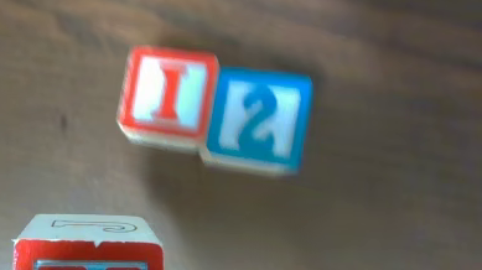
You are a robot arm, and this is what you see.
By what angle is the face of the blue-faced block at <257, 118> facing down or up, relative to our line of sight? up by 12 deg
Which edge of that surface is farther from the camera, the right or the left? right
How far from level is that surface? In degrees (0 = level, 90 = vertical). 2 deg
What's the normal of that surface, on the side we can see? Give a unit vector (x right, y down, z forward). (0.12, -0.16, -0.98)
